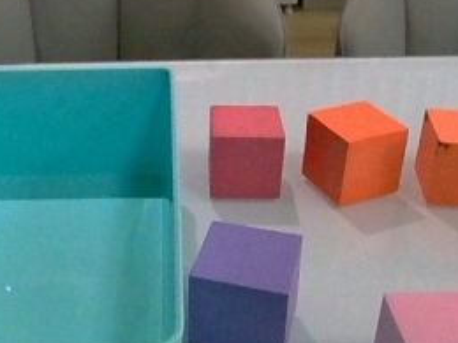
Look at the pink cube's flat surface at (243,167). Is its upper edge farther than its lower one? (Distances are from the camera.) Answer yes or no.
no
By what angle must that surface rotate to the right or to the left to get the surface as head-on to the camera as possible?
turn it left by 1°
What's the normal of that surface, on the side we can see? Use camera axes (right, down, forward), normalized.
x=0.00, y=0.52, z=-0.86
